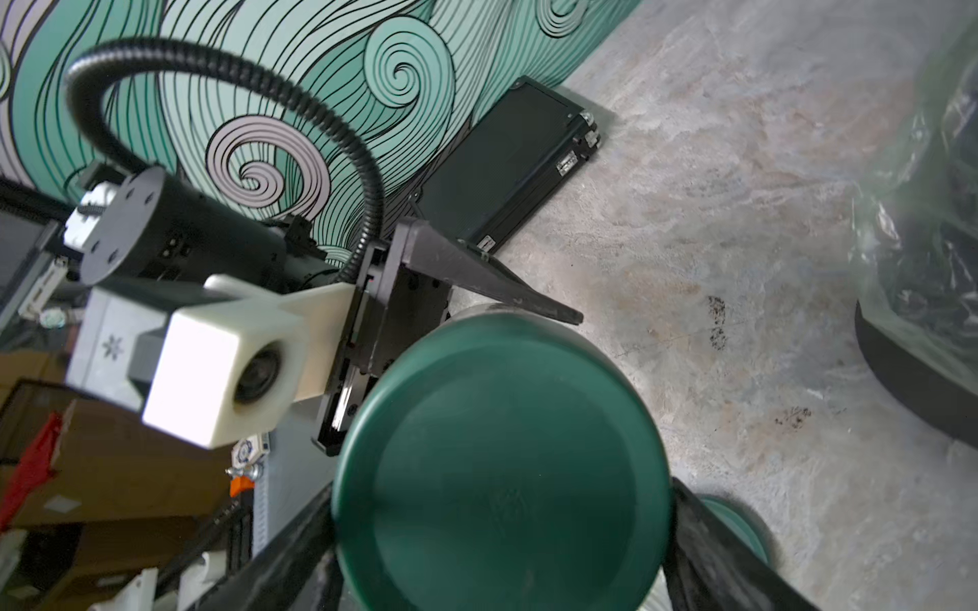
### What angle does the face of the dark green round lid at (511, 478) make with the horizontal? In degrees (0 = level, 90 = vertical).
41 deg

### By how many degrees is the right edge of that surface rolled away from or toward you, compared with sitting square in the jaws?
0 deg

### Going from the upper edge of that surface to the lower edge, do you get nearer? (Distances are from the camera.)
no

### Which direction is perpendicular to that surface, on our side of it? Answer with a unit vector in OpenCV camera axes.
[-0.04, 0.08, -1.00]

